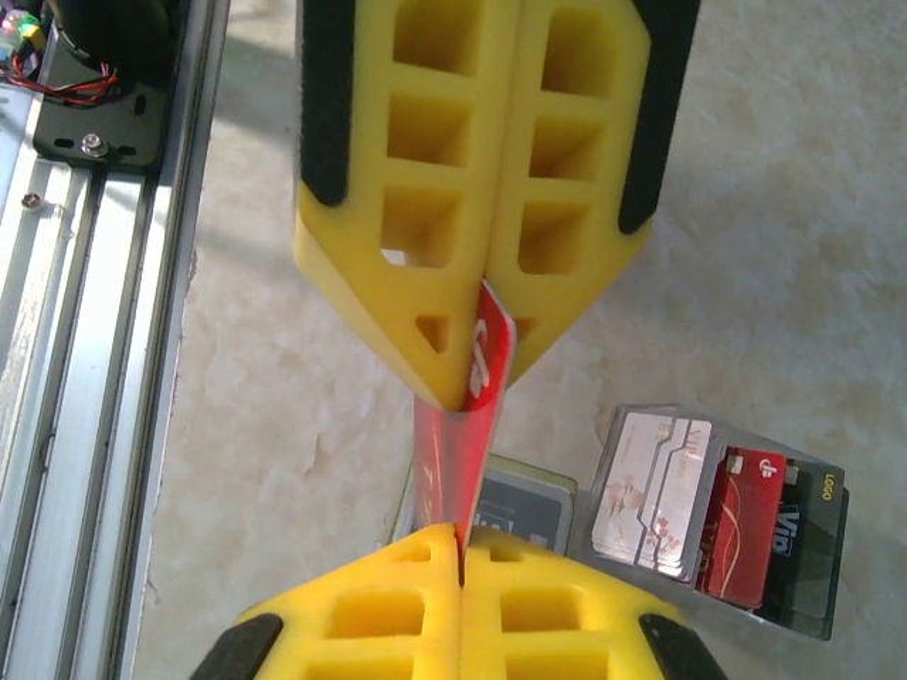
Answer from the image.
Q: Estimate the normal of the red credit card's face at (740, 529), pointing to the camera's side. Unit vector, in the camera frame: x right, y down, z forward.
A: [-0.53, -0.53, -0.67]
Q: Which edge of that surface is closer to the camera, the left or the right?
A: The right edge.
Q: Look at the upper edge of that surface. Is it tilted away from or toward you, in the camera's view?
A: Away from me.
